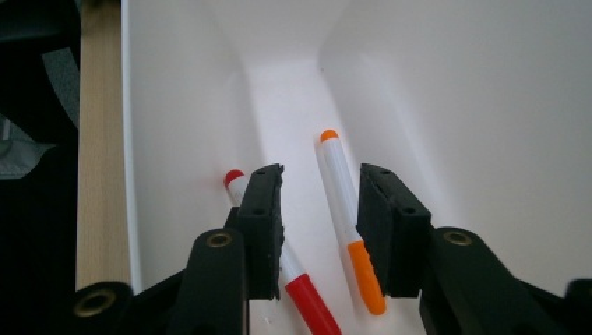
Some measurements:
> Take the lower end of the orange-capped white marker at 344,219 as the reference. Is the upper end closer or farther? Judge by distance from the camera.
farther
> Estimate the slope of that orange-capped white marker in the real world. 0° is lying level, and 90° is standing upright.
1 deg
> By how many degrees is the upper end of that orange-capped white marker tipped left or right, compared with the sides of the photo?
left by 13 deg
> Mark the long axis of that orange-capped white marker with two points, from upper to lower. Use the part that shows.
324,130 and 367,318
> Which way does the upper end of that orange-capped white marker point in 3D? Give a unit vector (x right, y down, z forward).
x=-0.17, y=-0.92, z=0.36
